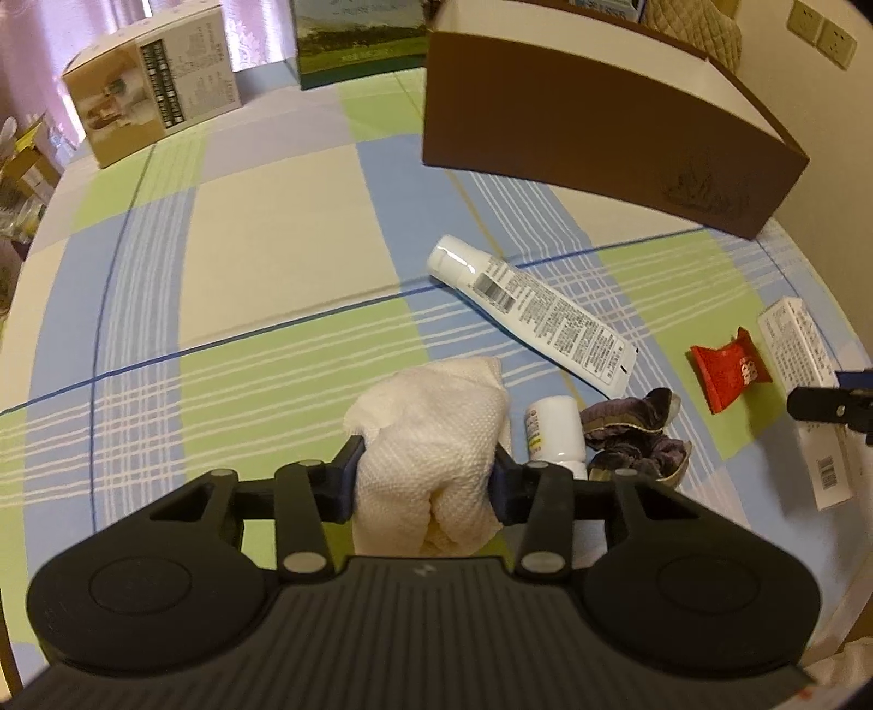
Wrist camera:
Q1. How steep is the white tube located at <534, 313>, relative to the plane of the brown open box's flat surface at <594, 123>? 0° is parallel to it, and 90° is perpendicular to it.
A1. 23 degrees

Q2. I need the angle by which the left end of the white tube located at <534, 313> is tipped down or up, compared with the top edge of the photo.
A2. Up by 33 degrees

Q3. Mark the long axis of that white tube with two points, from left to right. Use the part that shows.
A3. <432, 250> and <633, 380>

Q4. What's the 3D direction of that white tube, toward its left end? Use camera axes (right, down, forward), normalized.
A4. [-0.84, -0.53, 0.05]

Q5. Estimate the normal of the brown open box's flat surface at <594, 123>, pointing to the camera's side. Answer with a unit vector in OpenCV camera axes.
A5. [-0.11, 0.88, -0.47]

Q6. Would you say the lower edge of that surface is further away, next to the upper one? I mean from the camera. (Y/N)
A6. Y

